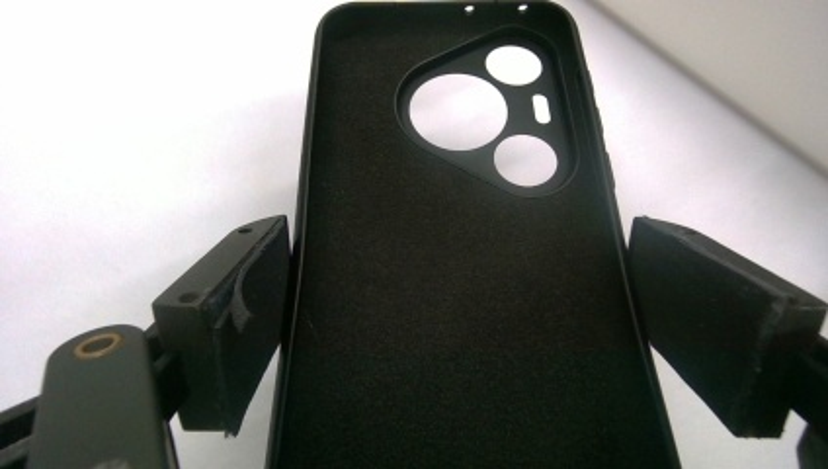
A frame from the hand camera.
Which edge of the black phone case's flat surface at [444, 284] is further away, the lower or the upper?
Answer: the upper edge
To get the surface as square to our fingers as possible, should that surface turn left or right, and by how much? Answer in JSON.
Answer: {"turn": "right", "degrees": 3}
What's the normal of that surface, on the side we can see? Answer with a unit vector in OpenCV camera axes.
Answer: x=-0.04, y=-0.36, z=-0.93
